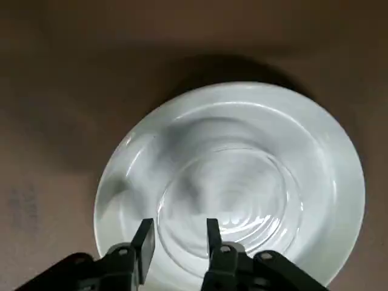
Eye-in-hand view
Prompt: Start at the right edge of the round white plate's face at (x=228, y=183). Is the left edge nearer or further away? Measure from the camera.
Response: nearer

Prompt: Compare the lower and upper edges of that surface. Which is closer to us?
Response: the upper edge

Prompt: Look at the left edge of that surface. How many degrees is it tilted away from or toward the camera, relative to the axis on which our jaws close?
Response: toward the camera by 7°

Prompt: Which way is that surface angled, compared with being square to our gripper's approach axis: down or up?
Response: down

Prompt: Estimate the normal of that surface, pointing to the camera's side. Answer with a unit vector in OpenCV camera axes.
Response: [0.11, 0.25, -0.96]

